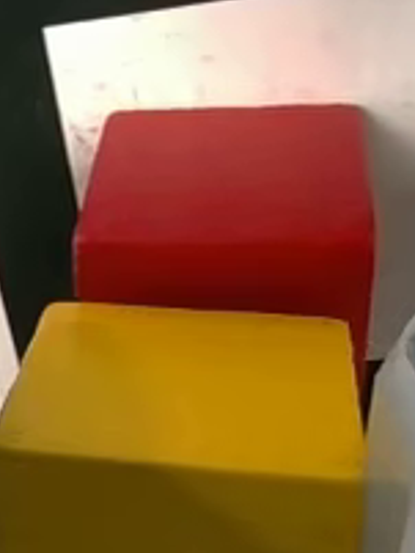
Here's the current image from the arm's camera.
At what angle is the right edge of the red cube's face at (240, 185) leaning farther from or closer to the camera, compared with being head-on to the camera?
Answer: Closer by 1°
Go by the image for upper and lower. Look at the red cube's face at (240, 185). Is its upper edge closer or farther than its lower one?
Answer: Farther
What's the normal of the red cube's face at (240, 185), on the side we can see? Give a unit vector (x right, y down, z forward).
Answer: [-0.02, -0.84, -0.55]
